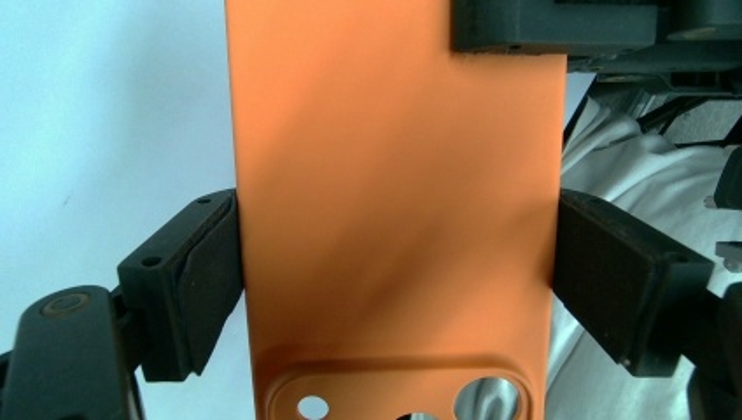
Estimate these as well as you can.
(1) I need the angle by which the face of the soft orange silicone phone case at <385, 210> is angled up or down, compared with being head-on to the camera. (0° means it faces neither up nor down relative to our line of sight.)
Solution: 12 degrees down
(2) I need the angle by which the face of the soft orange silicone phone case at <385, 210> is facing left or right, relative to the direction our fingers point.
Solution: 2 degrees right
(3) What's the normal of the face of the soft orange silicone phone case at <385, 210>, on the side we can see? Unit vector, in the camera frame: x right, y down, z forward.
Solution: (0.03, 0.20, -0.98)
